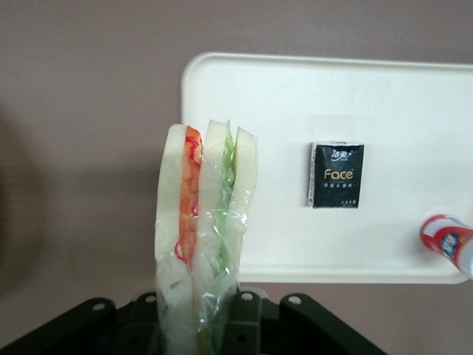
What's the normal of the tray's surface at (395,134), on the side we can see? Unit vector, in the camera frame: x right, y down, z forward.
[0.02, 0.20, -0.98]

